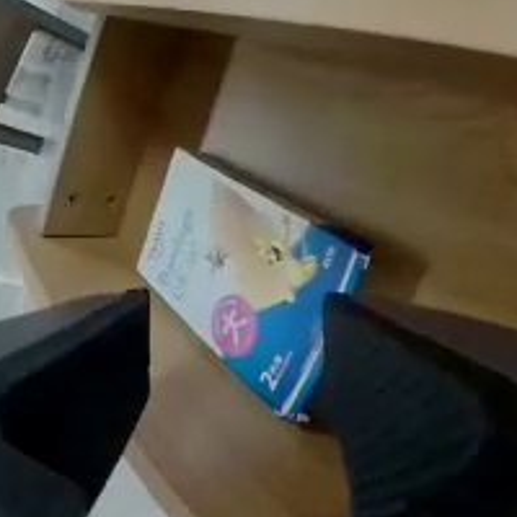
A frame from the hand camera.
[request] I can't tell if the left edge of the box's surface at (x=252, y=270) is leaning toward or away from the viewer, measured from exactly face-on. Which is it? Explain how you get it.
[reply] Normal (right, down, forward): (-0.61, 0.01, -0.79)
Result: away
